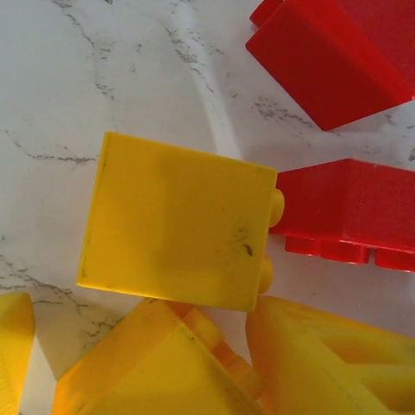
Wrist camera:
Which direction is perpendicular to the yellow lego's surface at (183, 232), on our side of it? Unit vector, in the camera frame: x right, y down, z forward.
[0.32, -0.03, -0.95]
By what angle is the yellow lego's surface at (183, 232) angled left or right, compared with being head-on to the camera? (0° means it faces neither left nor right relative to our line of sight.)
14° right
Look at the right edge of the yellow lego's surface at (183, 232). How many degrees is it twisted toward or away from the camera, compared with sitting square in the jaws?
8° away
